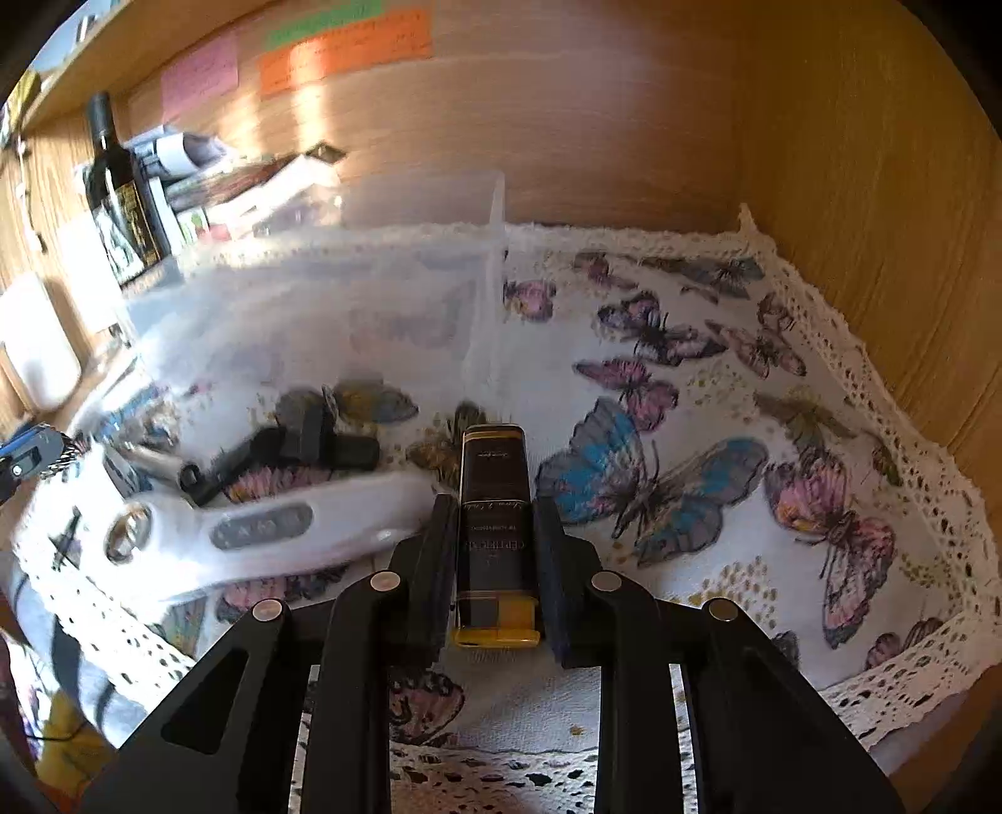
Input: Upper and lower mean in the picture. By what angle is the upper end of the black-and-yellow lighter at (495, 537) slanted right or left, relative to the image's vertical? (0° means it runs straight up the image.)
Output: 2° left
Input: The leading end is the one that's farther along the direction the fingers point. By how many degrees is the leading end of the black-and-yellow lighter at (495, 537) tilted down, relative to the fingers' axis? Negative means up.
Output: -33
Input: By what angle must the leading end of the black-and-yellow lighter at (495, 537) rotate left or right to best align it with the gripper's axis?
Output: turn it 2° right
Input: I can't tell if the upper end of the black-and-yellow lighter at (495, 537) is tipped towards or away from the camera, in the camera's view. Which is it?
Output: away from the camera
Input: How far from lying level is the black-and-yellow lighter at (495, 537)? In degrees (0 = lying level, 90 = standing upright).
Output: 1°
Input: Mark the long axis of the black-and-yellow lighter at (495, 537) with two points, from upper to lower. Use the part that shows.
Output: (491, 424) and (500, 648)
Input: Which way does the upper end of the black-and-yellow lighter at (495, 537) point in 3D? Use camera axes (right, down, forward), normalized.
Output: (-0.05, -0.72, 0.69)
